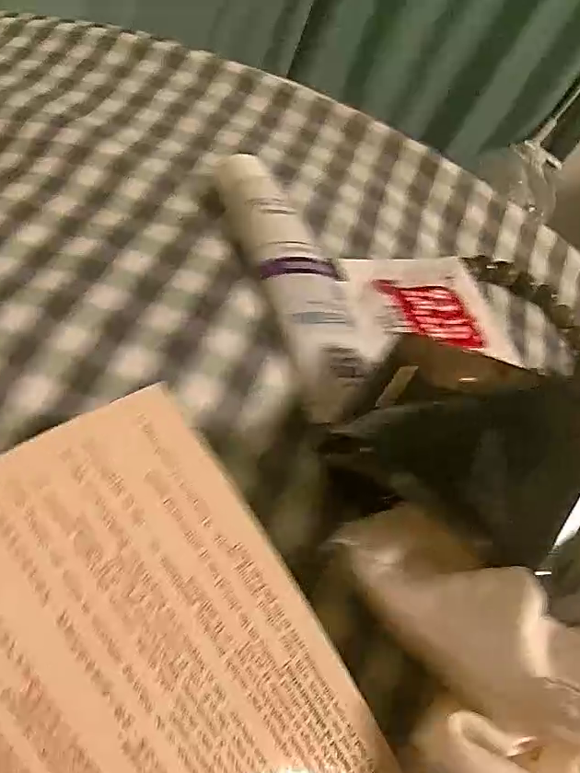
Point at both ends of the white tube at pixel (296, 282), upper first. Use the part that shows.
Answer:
(232, 155) and (350, 415)
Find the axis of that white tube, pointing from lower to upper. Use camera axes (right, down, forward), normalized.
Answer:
x=-0.28, y=-0.85, z=0.44
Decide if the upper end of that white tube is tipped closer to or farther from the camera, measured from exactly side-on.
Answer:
farther from the camera
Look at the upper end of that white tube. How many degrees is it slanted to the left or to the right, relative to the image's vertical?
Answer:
to the left by 25°
